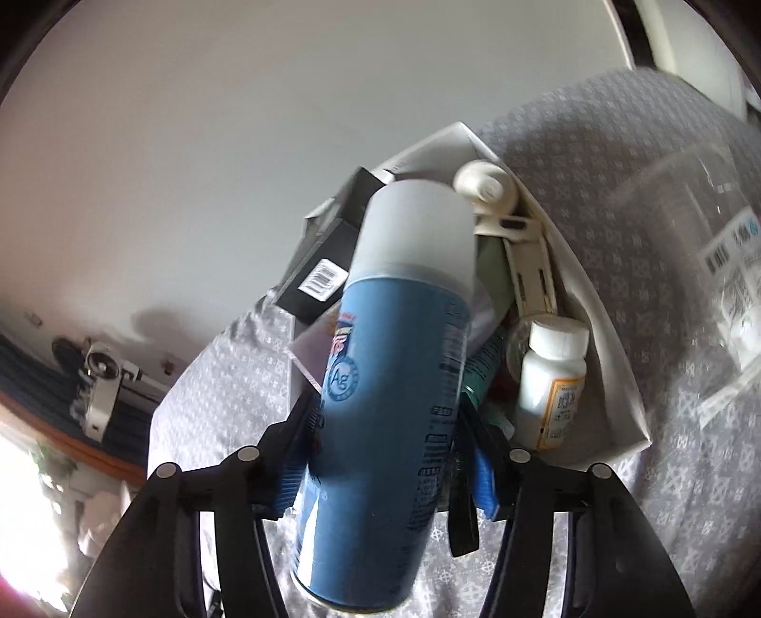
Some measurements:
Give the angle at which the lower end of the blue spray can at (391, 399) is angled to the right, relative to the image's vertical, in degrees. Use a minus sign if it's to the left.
-11
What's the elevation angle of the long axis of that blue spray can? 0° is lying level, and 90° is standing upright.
9 deg.
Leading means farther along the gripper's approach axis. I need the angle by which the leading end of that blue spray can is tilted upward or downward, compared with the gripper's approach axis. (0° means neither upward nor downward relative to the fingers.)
62 deg upward.
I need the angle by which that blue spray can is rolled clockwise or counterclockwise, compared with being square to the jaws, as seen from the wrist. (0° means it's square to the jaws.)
12 deg clockwise.
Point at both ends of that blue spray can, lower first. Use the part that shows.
(345, 610) and (429, 181)
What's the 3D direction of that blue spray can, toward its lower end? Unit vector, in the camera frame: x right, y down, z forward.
[-0.19, 0.95, -0.26]
